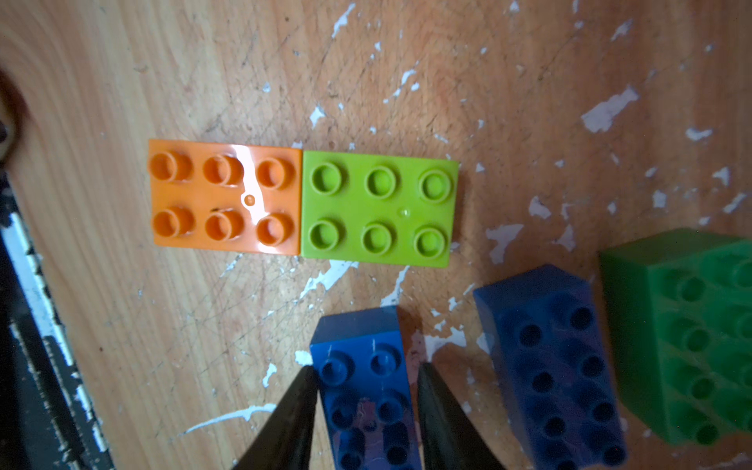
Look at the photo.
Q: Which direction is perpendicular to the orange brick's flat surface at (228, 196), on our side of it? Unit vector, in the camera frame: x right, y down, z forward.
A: (-0.03, 0.19, -0.98)
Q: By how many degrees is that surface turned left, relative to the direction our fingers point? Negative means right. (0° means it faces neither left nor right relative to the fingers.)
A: 3
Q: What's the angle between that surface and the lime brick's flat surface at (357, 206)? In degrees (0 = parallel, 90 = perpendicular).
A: 2°.
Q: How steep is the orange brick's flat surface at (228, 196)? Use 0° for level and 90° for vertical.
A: 2°.
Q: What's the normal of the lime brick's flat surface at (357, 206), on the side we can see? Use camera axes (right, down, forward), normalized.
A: (0.01, 0.20, -0.98)
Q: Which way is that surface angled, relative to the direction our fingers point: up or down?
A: Up.
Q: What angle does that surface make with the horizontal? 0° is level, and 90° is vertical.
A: 3°.
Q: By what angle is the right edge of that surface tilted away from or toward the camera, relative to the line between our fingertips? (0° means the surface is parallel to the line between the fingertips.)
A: 0°.
